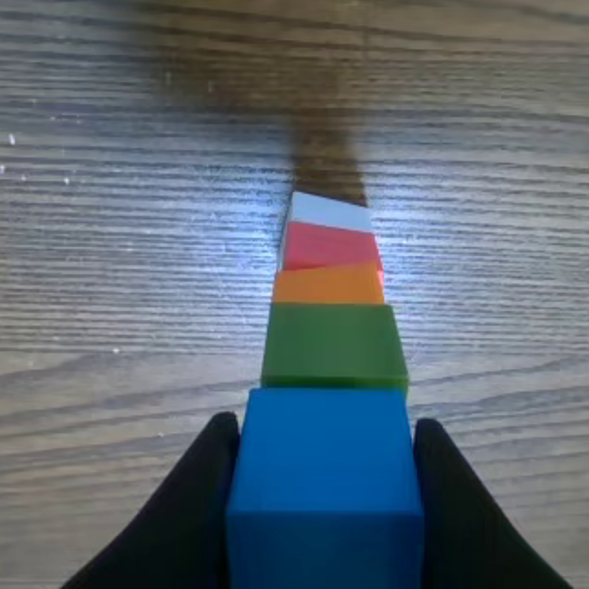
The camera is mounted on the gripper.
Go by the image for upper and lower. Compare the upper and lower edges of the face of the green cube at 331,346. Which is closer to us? The lower edge.
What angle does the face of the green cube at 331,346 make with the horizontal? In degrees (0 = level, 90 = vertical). 90°.
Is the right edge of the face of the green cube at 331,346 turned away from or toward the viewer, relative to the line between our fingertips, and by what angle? Toward the viewer by 1°.
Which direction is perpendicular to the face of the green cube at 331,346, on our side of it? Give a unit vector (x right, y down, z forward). [-0.01, -0.89, -0.45]
